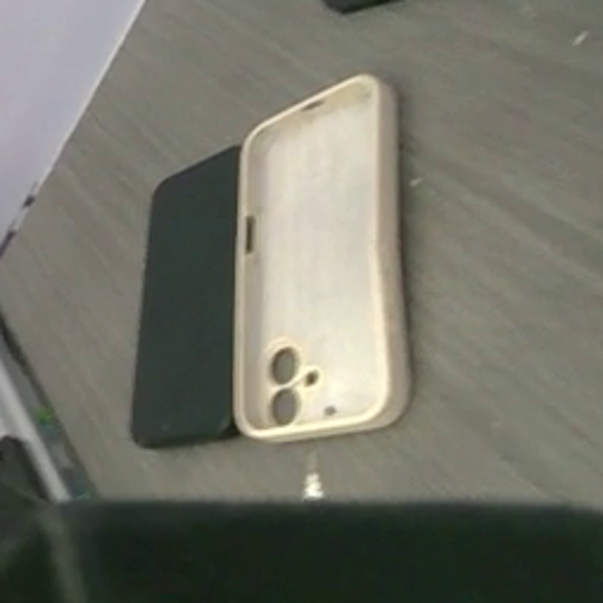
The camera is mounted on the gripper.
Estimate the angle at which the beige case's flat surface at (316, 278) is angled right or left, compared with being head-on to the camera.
Left by 48°.
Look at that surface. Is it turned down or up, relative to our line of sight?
Up.
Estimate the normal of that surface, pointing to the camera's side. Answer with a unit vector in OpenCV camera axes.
x=-0.72, y=-0.26, z=-0.64
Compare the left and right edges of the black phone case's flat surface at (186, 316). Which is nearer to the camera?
The right edge.
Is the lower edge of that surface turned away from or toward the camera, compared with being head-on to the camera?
Toward the camera.
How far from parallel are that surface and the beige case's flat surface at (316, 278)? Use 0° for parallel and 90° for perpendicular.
2°.
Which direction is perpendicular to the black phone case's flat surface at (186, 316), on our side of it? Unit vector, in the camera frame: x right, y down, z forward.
x=-0.70, y=-0.28, z=-0.65
